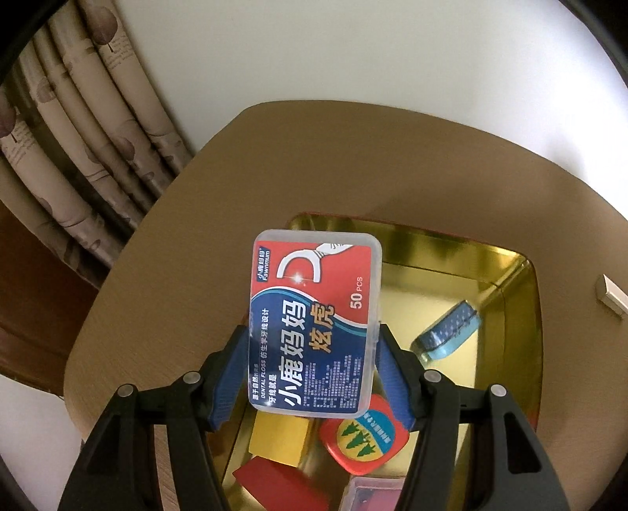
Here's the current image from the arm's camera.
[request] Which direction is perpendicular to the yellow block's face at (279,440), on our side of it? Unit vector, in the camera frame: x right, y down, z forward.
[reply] [-0.19, -0.47, -0.86]
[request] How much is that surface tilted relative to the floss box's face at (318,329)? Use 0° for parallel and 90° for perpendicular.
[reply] 16°
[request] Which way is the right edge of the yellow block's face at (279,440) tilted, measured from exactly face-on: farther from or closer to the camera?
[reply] Closer
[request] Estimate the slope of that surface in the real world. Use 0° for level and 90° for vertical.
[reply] 4°
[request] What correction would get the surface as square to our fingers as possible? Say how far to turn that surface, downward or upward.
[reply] Turn it 41° down
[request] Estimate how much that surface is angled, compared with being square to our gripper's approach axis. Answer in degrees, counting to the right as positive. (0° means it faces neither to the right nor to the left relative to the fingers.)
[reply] -16
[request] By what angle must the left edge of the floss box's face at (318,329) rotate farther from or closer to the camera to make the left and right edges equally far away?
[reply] Turn it 5° closer to the camera
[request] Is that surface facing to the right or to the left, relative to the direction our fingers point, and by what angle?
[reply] 8° left
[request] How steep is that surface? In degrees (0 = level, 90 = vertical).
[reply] 19°
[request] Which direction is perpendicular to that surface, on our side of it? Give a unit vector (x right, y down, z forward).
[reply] [-0.11, -0.22, -0.97]
